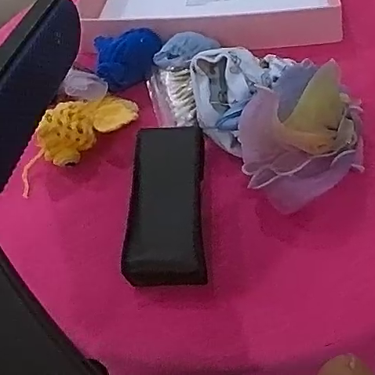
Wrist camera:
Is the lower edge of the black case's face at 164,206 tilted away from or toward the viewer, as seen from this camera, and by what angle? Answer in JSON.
{"direction": "toward", "degrees": 29}
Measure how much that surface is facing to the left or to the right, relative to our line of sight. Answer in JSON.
{"direction": "left", "degrees": 16}
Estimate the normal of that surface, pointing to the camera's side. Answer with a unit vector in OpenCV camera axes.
x=-0.20, y=-0.51, z=-0.84
